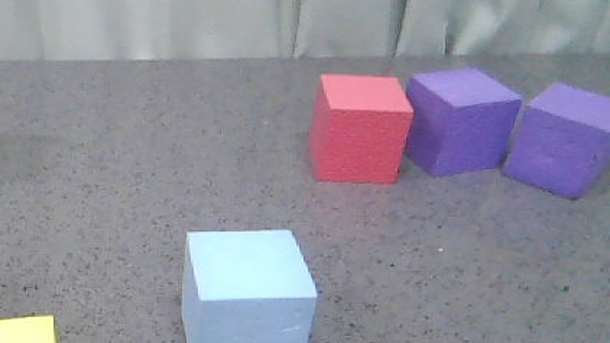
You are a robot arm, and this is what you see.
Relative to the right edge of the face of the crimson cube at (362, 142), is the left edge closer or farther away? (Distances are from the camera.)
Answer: closer
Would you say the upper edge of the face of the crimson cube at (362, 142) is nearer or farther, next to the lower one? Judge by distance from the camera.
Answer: nearer
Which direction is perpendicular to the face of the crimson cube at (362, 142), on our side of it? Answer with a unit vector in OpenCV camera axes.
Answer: (0.08, 0.51, -0.86)
